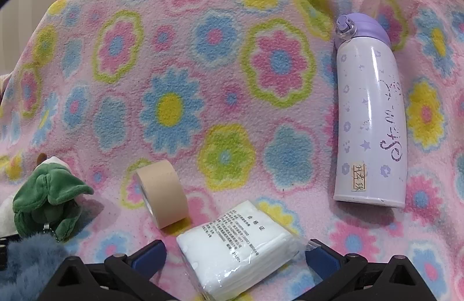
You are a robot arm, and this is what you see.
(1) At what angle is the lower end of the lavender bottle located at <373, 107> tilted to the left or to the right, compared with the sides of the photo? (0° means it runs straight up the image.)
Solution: To the right by 4°
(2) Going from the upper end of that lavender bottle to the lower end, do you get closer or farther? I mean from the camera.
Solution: Closer
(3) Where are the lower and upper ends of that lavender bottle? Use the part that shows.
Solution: <369, 204> and <357, 12>
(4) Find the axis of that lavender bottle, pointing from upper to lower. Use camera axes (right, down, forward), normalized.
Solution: x=-0.16, y=0.97, z=-0.21
